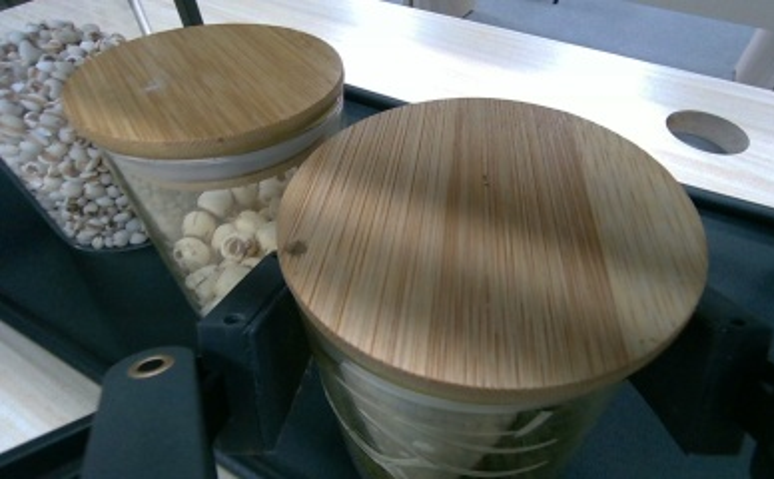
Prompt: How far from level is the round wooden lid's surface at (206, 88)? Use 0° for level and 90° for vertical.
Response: 1 degree

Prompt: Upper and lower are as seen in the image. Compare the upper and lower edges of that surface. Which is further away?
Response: upper

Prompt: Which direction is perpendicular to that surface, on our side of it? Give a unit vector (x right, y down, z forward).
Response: (0.00, -0.68, -0.73)

